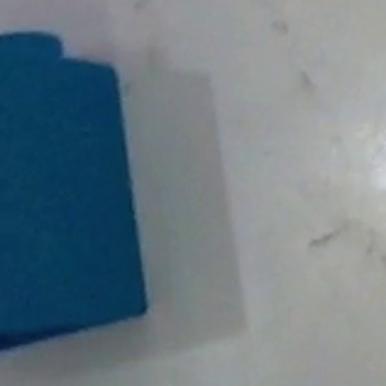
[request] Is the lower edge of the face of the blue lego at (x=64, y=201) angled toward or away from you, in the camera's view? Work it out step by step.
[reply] Normal (right, down, forward): x=0.75, y=-0.23, z=-0.62
Result: toward me
